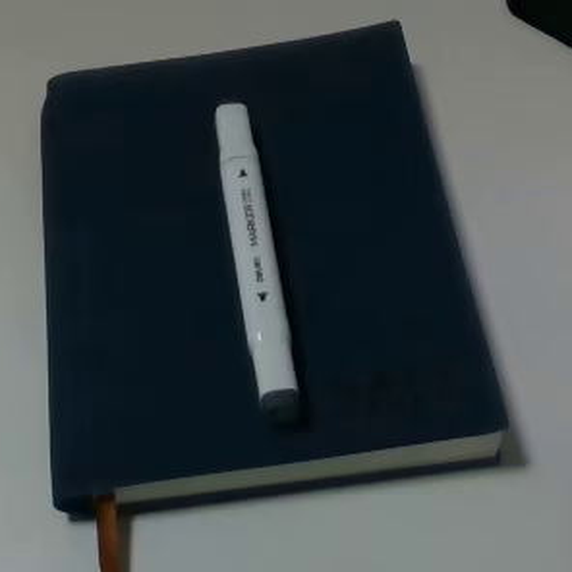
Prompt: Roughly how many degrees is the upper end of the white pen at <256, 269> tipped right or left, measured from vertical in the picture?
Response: 9° left

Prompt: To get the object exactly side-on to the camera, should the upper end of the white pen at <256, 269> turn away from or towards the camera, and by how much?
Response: turn it 44° towards the camera

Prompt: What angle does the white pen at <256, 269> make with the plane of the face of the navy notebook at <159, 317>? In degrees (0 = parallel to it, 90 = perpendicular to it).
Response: 1°

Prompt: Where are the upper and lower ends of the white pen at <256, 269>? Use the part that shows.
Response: <230, 103> and <281, 426>

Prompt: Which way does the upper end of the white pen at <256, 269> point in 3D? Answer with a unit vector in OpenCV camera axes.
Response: (-0.13, -0.73, 0.67)

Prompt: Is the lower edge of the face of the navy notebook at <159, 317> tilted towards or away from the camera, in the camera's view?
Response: towards the camera

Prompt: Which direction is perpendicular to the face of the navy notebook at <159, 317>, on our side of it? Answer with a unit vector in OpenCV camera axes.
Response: (-0.05, -0.66, -0.75)

